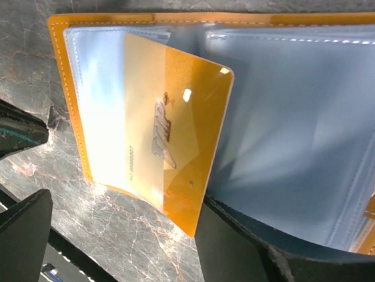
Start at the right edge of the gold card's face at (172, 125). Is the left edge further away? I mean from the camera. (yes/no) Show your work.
Normal (right, down, forward): [-0.65, 0.34, -0.68]
Result: Yes
